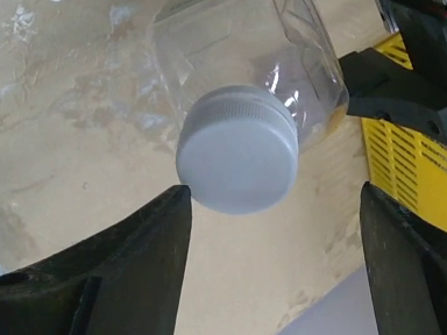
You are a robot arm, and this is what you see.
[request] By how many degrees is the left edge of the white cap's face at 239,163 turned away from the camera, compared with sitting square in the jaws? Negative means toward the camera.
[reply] -3
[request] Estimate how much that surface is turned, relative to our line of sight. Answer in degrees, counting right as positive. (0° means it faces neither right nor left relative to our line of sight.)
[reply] -1
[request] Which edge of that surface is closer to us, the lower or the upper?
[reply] Upper.
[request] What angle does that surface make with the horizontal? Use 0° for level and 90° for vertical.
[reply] 30°.
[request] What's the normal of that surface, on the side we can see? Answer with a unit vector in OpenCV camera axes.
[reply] (-0.04, 0.55, -0.83)
